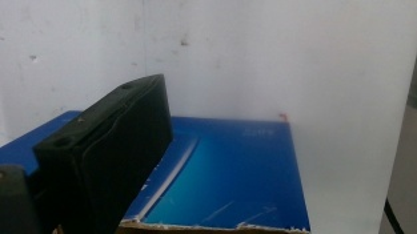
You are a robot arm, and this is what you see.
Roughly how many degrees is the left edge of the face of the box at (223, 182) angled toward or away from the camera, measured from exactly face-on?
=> 0°
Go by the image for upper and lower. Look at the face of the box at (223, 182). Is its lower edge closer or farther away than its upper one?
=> closer
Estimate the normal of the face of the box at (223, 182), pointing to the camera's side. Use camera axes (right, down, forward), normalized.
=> (0.00, -0.92, -0.39)
